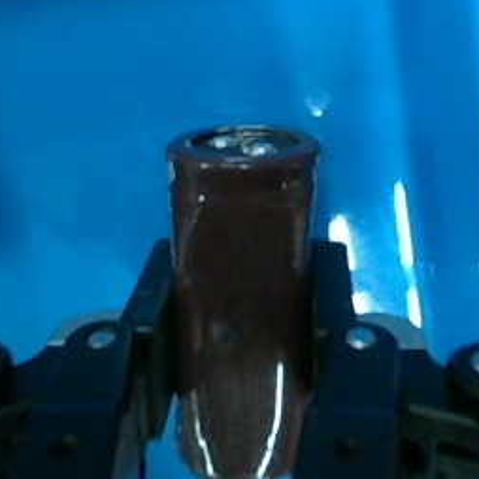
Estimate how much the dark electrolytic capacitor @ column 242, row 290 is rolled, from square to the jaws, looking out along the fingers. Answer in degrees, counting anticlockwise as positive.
0
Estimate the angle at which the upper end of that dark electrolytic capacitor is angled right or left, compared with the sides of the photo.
2 deg left
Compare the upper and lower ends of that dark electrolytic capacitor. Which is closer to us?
The upper end
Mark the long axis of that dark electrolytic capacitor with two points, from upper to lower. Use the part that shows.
column 236, row 127 and column 249, row 478
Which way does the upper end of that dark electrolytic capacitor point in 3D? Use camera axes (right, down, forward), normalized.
[-0.04, -0.93, -0.36]
